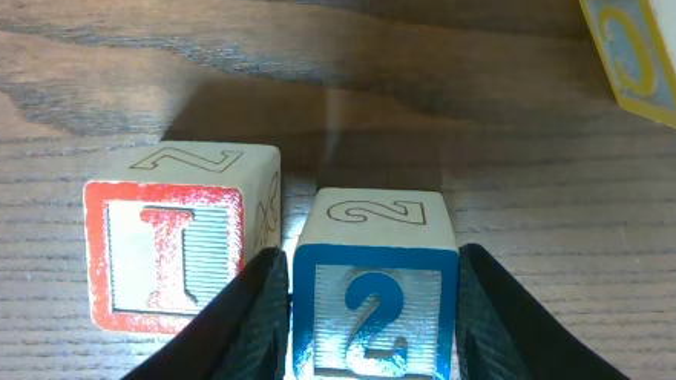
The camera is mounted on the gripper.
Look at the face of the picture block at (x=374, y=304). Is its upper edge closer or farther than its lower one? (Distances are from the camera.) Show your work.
Normal (right, down, forward): (-0.11, 0.22, -0.97)
Result: Closer
